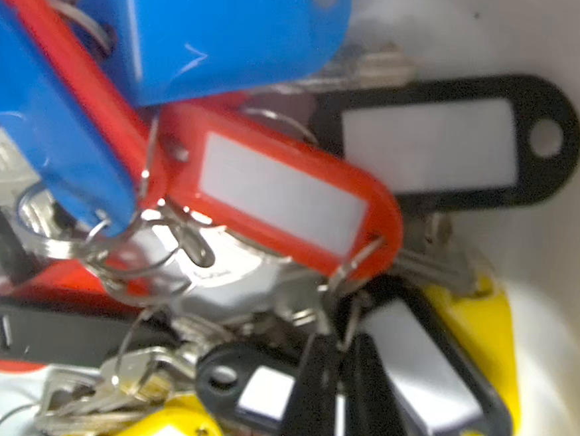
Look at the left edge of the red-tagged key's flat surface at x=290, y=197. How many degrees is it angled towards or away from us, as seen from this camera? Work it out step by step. Normal (right, down, forward): (-0.14, 0.51, -0.85)
Result: Away from us by 9 degrees
